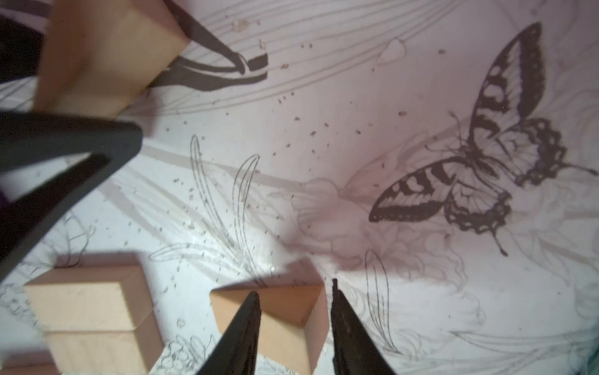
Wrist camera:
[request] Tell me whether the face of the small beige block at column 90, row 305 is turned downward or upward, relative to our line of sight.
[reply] down
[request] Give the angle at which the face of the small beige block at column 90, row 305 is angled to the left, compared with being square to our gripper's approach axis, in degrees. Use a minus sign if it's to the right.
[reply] 5
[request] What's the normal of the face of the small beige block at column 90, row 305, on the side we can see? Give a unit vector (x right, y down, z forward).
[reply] (-0.07, 0.27, -0.96)
